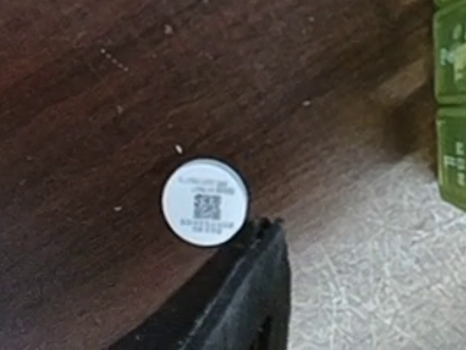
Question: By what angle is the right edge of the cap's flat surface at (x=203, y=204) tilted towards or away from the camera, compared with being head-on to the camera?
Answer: towards the camera by 2°

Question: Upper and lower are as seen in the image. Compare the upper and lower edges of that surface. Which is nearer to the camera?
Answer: the upper edge

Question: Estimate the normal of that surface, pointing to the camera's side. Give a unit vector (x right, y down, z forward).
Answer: x=0.01, y=0.11, z=-0.99

